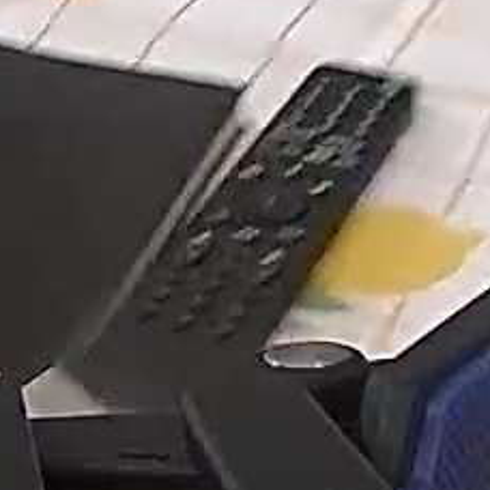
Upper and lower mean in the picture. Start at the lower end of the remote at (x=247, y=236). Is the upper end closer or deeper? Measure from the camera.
Deeper
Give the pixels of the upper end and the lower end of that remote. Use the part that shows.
(x=392, y=68) and (x=107, y=405)
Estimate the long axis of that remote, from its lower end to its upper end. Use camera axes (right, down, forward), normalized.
[0.48, -0.55, 0.69]
